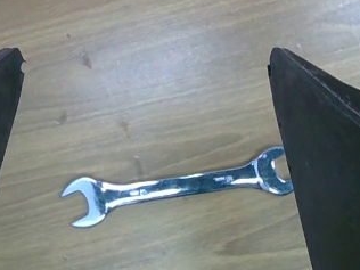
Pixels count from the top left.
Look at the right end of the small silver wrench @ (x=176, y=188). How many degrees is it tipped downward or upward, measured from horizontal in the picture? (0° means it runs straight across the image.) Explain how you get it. Ends: right (x=289, y=170); left (x=62, y=205)
Result: 9 degrees up
